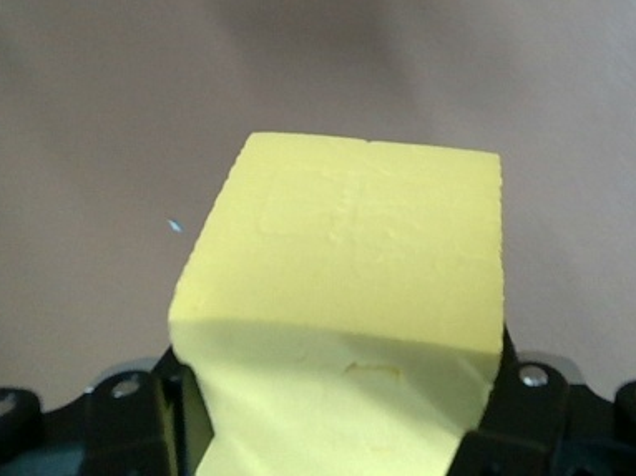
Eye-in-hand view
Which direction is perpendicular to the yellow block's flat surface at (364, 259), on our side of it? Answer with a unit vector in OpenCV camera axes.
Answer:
(-0.05, -0.69, -0.73)
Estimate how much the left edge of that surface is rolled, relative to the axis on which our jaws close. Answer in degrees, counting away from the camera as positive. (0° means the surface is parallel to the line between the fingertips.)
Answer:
-2
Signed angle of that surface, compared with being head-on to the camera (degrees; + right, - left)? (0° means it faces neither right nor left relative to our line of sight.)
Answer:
0
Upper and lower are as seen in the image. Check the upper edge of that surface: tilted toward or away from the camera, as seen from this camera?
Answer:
away
